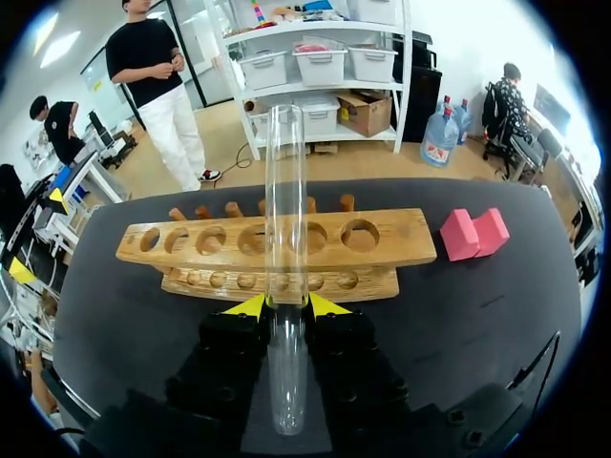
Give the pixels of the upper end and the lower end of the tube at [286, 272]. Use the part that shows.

[282, 105] and [293, 435]

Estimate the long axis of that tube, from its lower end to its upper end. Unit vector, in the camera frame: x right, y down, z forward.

(-0.04, -0.99, 0.15)

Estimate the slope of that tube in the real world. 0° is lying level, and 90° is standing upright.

25°

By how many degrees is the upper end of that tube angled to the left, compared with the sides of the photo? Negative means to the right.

2

